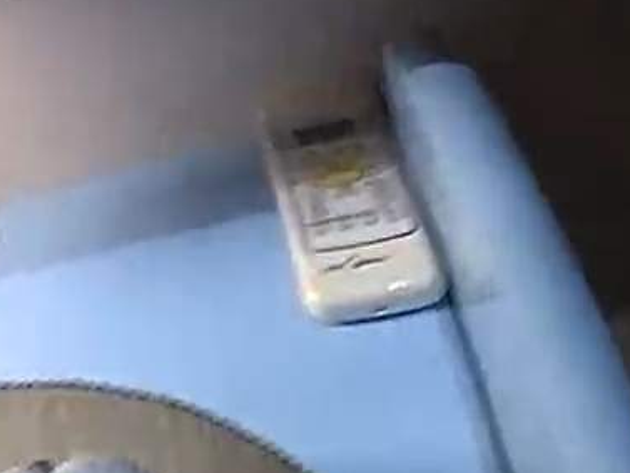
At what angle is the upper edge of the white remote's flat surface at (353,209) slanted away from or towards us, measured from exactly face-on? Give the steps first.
Normal (right, down, forward): [-0.19, -0.72, -0.66]
Result: Away from us by 49 degrees

